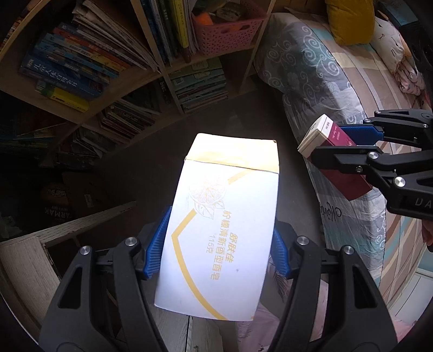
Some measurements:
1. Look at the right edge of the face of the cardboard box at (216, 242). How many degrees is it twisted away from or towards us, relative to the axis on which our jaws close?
3° towards
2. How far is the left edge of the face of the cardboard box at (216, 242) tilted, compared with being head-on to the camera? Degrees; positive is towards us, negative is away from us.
-2
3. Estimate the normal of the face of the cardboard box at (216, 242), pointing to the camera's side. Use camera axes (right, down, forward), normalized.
[-0.04, -0.36, -0.93]
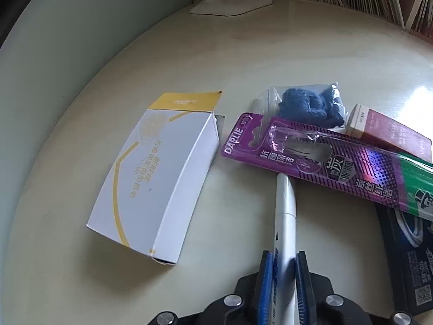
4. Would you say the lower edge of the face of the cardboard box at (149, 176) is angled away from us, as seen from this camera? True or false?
false
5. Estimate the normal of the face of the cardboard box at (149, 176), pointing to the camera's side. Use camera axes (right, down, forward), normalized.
[-0.21, -0.53, -0.82]
